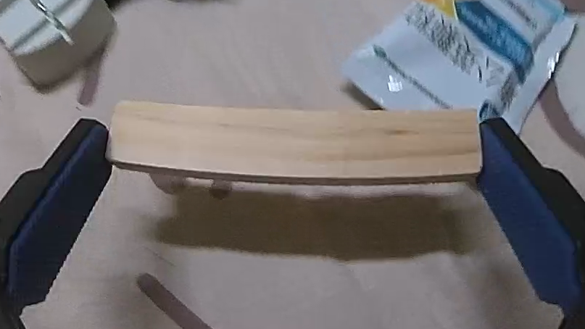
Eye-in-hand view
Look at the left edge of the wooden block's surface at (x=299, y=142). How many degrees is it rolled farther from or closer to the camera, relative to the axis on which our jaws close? 4 degrees farther from the camera
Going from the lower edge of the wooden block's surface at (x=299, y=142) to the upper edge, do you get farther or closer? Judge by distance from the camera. Farther
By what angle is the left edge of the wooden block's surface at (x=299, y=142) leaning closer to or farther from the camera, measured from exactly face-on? 2 degrees farther from the camera
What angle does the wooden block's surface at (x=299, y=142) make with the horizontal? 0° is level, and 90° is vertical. 9 degrees
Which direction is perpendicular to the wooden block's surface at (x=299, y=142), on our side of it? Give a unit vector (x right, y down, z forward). [-0.04, -0.13, -0.99]
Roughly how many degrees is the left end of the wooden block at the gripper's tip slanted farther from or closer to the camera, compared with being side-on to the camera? 3 degrees farther from the camera
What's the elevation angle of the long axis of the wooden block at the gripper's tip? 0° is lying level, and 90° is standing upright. 1 degree
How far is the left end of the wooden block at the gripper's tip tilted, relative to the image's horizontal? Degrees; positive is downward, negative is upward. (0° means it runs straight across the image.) -1
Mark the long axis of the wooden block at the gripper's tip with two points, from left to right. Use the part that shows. (x=108, y=136) and (x=481, y=142)
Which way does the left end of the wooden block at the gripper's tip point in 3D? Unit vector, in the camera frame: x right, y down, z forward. [-1.00, -0.02, 0.05]
